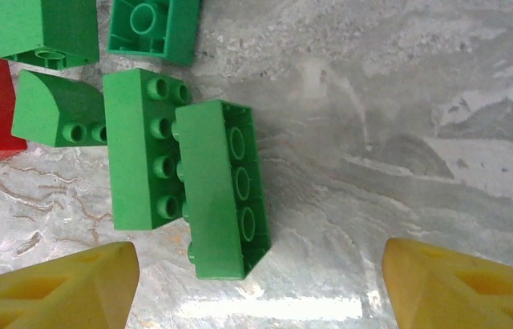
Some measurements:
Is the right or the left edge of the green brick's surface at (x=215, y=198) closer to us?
Right
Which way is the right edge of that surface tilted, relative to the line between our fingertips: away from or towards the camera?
Towards
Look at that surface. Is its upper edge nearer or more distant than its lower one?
Nearer
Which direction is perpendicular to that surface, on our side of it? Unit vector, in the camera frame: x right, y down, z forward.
x=-0.30, y=0.10, z=-0.95
